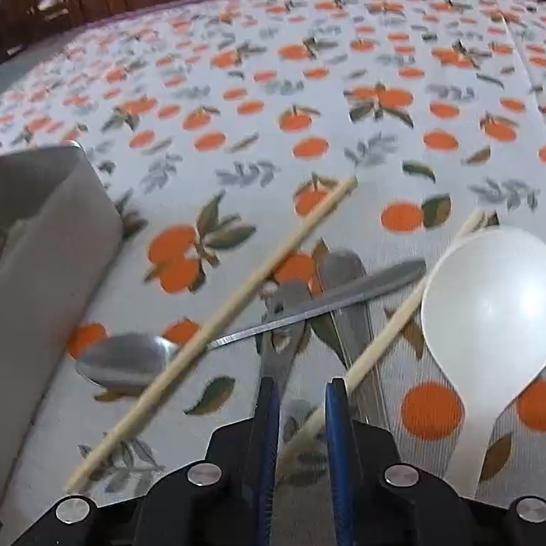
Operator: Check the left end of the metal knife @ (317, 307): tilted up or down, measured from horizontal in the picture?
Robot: Down
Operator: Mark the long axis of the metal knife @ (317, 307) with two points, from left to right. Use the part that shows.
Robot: (207, 348) and (426, 265)
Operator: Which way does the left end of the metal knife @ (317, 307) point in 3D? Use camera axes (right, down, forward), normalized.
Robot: (-0.94, 0.34, -0.03)
